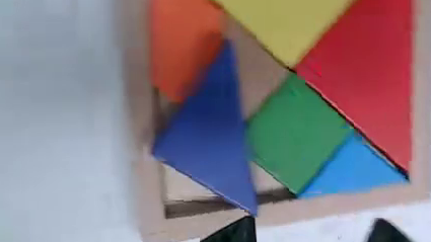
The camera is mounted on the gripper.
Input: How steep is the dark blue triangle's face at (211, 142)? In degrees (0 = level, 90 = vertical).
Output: 2°
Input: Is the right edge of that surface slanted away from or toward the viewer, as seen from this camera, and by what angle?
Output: 1° away
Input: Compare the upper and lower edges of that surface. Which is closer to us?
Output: upper
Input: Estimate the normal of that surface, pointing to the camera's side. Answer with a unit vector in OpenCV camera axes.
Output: x=0.02, y=0.12, z=-0.99
